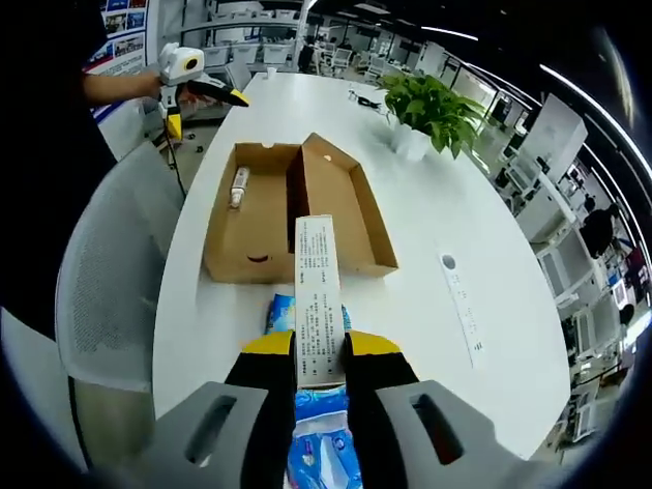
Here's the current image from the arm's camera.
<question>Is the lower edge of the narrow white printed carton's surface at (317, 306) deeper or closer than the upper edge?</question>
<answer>Closer</answer>
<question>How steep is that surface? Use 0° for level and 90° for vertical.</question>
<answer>10 degrees</answer>
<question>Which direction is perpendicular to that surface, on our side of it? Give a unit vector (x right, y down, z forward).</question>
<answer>[0.03, -0.58, -0.81]</answer>
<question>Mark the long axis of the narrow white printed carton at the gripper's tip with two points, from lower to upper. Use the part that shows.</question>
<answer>(321, 387) and (313, 215)</answer>
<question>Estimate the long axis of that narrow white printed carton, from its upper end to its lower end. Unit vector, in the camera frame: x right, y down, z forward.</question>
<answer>[0.06, 0.81, -0.58]</answer>
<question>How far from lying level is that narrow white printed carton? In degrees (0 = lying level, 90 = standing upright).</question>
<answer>1 degree</answer>
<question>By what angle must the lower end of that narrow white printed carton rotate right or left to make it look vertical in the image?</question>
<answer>Turn it 2 degrees left</answer>
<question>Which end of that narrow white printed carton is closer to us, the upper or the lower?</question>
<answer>Lower</answer>
